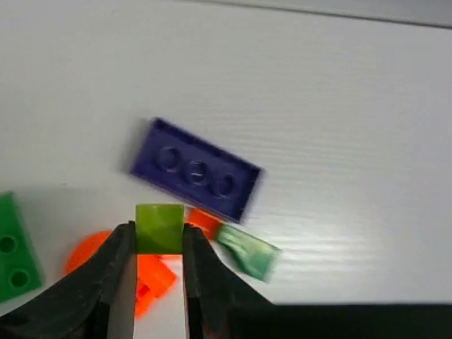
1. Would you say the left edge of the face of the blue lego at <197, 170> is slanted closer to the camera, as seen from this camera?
Yes
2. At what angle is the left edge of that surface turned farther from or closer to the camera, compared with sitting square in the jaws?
Closer by 10°
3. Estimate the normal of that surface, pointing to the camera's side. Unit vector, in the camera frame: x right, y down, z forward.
[0.28, -0.09, -0.96]
